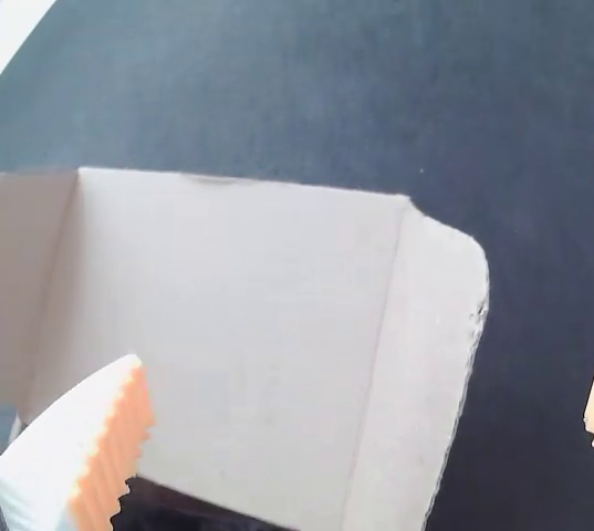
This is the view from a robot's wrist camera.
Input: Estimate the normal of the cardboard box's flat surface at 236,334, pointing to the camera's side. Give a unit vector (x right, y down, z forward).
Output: (-0.33, -0.26, -0.91)
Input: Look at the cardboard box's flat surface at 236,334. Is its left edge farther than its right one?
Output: Yes
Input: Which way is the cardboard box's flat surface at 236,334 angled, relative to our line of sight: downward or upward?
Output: Up
